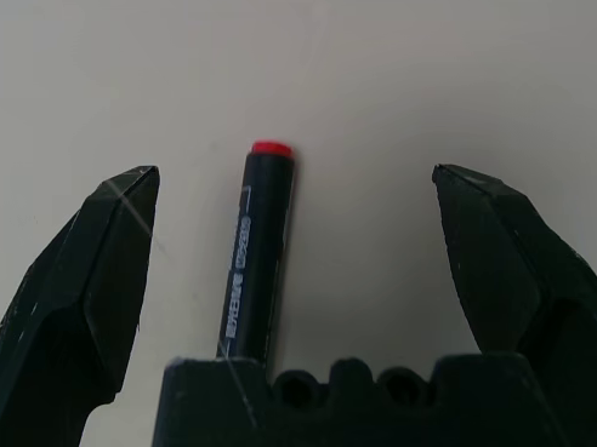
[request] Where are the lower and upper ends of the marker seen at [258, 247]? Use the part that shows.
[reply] [241, 360] and [274, 141]
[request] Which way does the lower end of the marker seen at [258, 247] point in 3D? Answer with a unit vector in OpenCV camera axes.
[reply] x=-0.12, y=0.96, z=-0.23
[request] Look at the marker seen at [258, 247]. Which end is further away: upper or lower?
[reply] Upper
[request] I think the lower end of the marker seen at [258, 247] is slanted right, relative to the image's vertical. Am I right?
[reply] No
